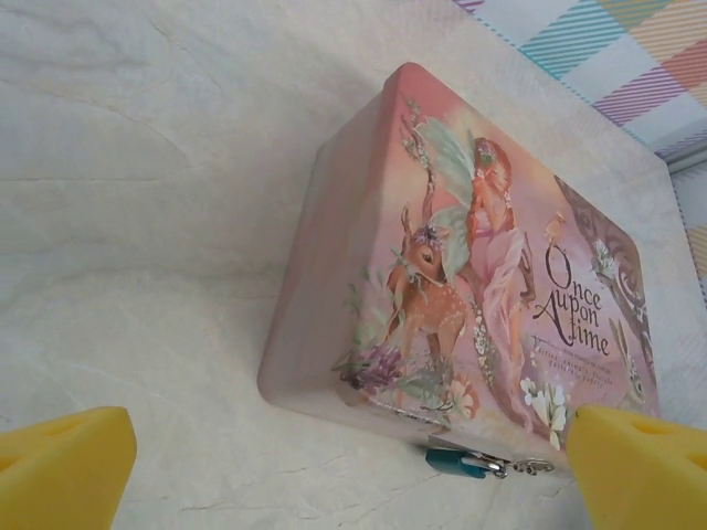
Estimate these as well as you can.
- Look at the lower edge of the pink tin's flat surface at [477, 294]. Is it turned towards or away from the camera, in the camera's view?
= towards
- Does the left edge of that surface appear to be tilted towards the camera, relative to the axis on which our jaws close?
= yep
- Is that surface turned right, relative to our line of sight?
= yep
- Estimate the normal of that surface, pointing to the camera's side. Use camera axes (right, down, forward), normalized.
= x=0.58, y=-0.27, z=-0.77
